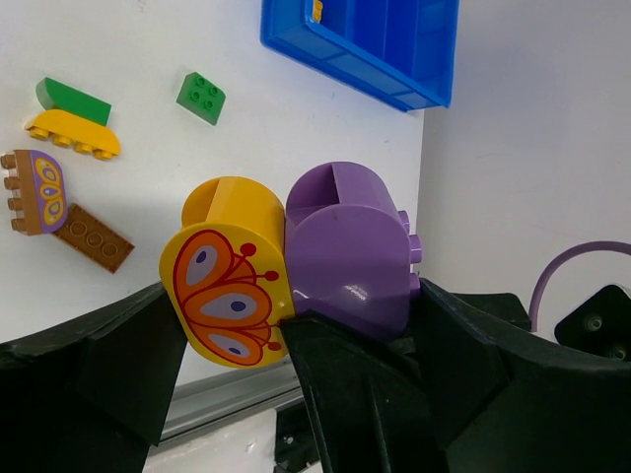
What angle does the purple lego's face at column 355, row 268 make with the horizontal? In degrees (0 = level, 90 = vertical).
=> 51°
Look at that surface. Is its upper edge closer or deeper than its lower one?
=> closer
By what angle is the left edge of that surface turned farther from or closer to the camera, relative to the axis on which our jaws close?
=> closer by 1°
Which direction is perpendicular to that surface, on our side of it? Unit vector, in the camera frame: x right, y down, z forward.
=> [0.01, 0.53, -0.85]
